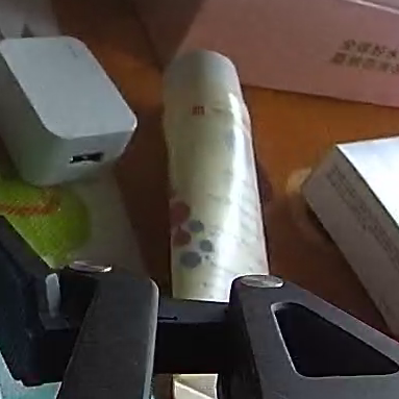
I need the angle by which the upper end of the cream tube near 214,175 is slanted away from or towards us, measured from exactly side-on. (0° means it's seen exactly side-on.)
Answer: 39° away
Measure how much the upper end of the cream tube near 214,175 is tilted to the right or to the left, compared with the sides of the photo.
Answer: 5° left
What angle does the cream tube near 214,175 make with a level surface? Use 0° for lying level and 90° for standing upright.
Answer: 6°
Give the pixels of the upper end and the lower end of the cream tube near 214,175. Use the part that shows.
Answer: 199,49 and 222,301
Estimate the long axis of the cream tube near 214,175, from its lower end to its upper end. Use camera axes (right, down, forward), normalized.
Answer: (-0.07, -0.81, 0.59)
